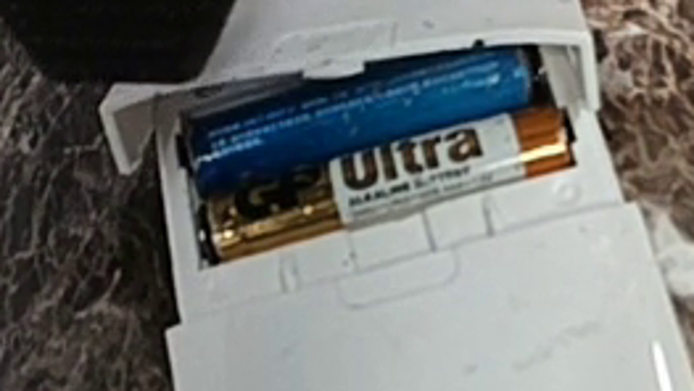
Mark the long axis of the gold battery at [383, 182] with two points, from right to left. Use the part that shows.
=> [568, 130] and [199, 239]
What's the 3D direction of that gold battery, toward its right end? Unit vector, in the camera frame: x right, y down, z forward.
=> (0.95, -0.28, -0.11)
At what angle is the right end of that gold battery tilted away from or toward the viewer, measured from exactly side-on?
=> toward by 4°
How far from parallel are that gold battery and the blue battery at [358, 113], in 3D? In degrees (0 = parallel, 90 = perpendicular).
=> 4°
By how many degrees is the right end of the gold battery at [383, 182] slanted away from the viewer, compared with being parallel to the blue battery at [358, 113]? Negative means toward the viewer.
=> 3
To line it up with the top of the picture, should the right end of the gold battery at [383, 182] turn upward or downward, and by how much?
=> turn it down by 16°
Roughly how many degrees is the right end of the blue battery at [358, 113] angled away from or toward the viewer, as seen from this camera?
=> toward by 8°
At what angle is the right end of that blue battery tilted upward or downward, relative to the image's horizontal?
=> up by 15°
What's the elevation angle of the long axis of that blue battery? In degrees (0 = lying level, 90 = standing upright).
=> 2°
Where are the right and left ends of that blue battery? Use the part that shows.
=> [532, 70] and [186, 162]
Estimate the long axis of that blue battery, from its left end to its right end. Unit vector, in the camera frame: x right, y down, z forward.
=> (0.96, -0.25, -0.16)
